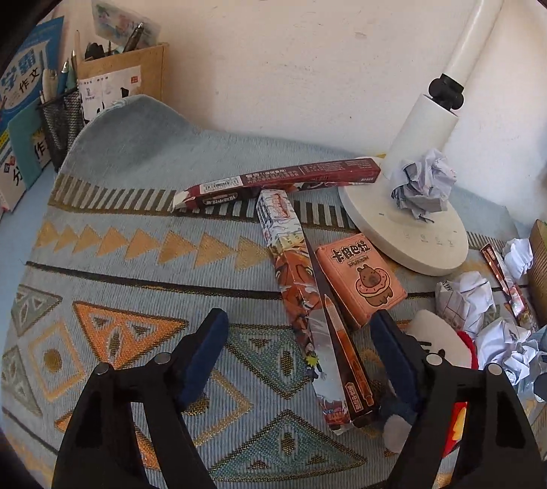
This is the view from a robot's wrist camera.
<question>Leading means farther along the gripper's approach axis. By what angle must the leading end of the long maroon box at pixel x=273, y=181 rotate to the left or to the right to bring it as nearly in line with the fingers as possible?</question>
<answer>Turn it left by 68 deg.</answer>
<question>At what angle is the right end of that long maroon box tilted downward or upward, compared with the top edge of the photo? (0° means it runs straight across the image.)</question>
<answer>Up by 10 deg.</answer>
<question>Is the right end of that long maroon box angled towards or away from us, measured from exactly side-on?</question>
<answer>Away.</answer>
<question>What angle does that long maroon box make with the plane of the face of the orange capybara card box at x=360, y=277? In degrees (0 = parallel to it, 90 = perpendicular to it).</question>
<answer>5 deg.</answer>
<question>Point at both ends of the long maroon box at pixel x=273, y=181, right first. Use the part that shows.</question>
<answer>x=379, y=168 and x=168, y=205</answer>
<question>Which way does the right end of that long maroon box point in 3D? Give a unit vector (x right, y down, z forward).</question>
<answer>(0.94, -0.24, 0.22)</answer>
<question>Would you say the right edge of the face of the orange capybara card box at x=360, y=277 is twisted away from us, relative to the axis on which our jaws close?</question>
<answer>Yes.</answer>
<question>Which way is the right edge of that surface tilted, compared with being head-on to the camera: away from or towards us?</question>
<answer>Away.</answer>
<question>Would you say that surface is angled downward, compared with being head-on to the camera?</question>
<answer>No.</answer>
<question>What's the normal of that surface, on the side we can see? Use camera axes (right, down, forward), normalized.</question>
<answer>(0.13, -0.59, -0.79)</answer>
